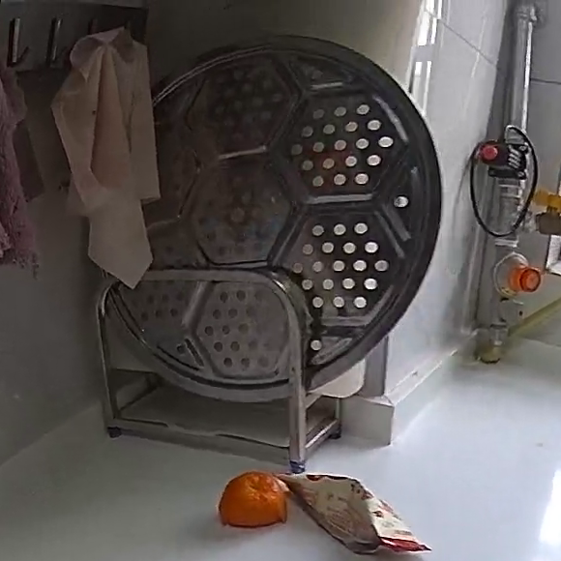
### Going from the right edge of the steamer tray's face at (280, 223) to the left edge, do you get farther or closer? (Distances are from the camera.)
farther

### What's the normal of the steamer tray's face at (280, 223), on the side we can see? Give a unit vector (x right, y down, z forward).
x=-0.46, y=0.06, z=-0.88

